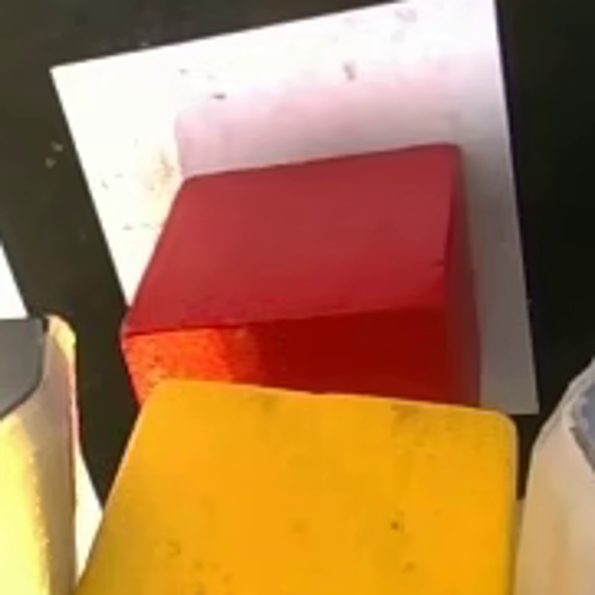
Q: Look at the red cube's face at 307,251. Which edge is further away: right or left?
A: Left
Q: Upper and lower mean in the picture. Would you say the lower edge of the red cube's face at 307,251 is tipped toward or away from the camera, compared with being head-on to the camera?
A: Toward
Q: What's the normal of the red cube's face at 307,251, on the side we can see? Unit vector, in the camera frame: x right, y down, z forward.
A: (-0.19, -0.80, -0.56)
